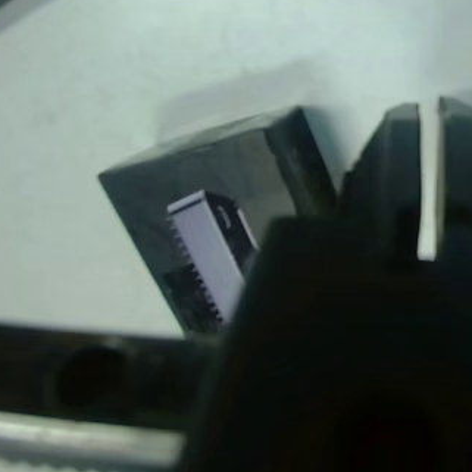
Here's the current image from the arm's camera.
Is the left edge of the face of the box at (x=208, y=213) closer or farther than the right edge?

Farther.

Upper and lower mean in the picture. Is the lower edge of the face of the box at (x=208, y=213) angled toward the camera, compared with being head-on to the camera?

No.

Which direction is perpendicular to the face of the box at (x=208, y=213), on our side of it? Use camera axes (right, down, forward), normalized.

x=-0.40, y=0.47, z=-0.78

